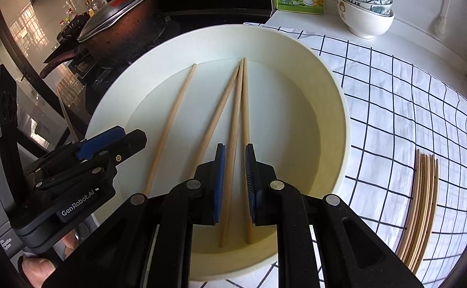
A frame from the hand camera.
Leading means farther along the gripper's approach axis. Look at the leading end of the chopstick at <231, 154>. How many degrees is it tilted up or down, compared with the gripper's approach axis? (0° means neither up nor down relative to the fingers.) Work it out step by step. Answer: Ends: upper <242, 59>; lower <220, 247>
Axis, lower to upper (right, down, forward): x=0.10, y=-0.92, z=0.38
Fingers: x=0.00, y=-0.44, z=0.90
Result: 41° up
